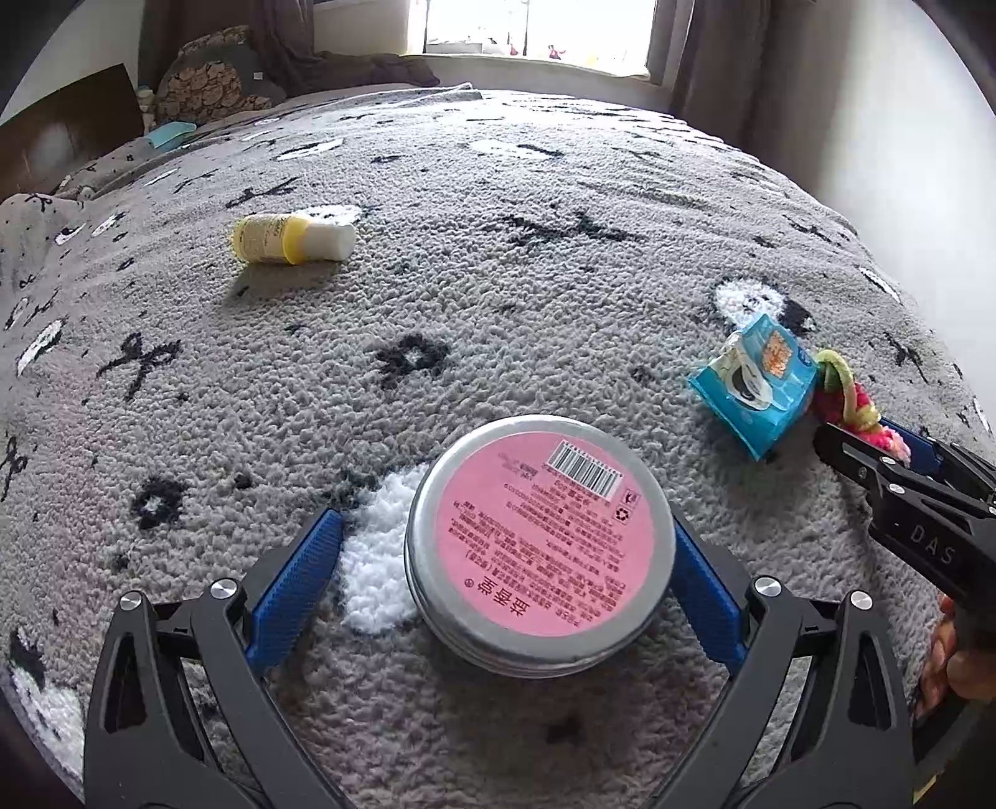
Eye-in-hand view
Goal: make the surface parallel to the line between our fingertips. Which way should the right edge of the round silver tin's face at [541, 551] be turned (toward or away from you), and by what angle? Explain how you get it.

Normal (right, down, forward): [0.08, -0.58, -0.81]
Line between the fingertips: [1.00, 0.01, 0.01]
Result: Turn it toward me by 4 degrees.

